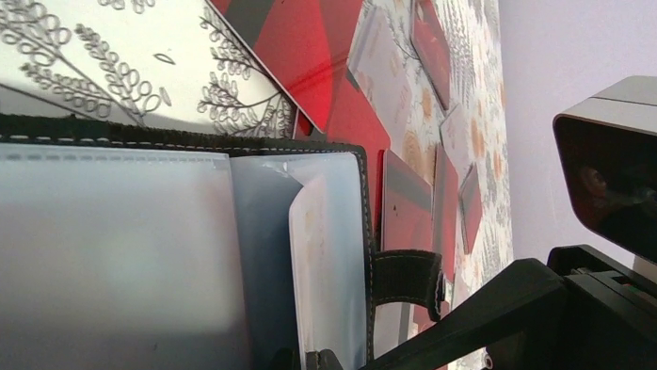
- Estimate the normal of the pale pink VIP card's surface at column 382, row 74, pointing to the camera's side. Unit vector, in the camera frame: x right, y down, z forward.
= (0.87, -0.11, -0.47)
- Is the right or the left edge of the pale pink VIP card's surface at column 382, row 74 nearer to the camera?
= Left.
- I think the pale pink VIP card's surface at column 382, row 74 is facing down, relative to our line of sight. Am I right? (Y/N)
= N
